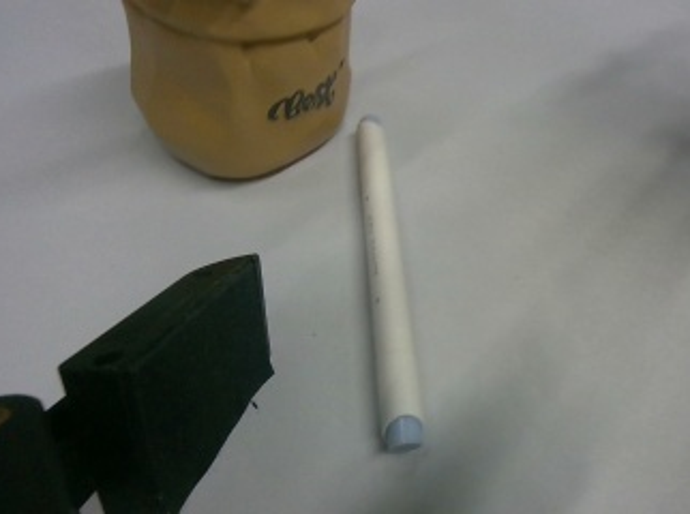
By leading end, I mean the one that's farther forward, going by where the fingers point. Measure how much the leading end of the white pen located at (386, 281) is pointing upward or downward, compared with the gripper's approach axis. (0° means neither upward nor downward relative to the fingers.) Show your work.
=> Ends: upper (366, 116); lower (407, 450)
Axis, lower to upper (right, down, forward): (-0.05, -0.81, 0.59)
Fingers: (0.20, -0.30, 0.93)
Result: Upward by 38 degrees
